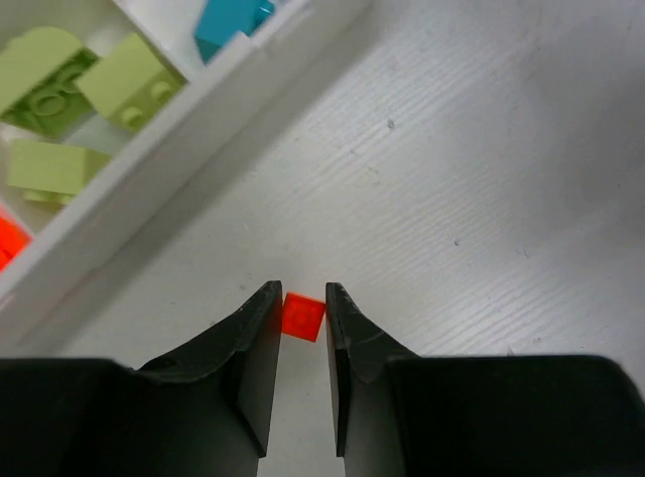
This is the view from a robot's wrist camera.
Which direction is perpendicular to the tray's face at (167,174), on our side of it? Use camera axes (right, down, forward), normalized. x=0.68, y=0.73, z=0.08
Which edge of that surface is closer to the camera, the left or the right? The left edge.
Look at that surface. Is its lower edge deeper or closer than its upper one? Deeper.
